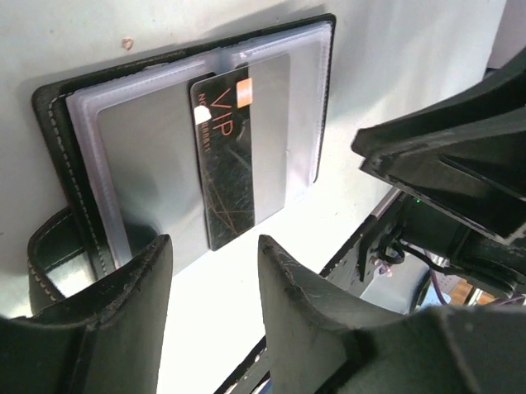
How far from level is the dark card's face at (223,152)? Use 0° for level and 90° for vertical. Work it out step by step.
Normal (right, down, forward): [0.72, 0.42, -0.56]
Up: [0.77, 0.36, -0.53]
Result: 5 degrees

